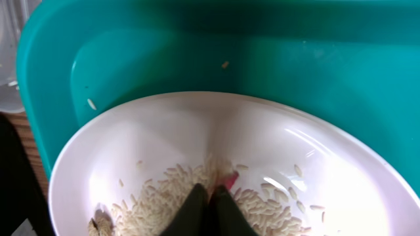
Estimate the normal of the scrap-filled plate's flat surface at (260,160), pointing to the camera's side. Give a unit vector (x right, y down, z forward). [-0.20, 0.37, -0.91]
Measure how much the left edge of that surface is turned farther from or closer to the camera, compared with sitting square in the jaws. farther by 11°
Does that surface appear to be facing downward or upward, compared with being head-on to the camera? down
